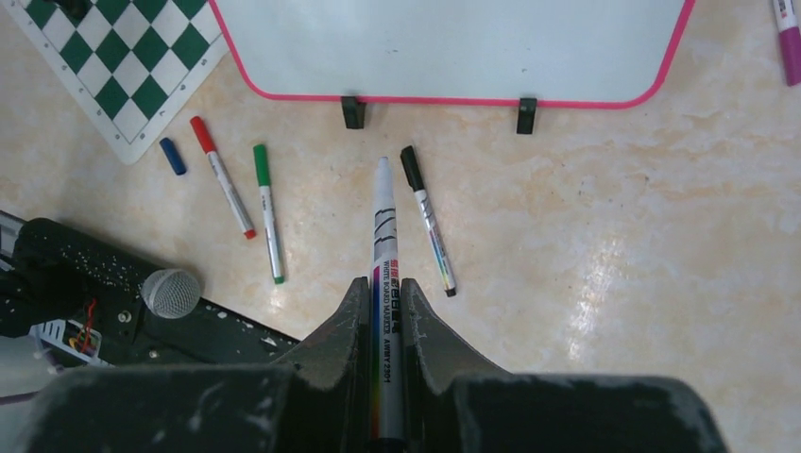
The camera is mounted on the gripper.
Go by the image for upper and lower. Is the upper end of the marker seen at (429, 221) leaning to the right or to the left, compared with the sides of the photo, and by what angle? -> left by 18 deg
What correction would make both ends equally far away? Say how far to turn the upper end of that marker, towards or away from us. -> turn it towards us by 1 deg
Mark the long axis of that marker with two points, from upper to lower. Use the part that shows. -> (404, 147) and (454, 295)
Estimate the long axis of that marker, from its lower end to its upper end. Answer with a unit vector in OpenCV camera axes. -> x=-0.31, y=-0.95, z=0.03
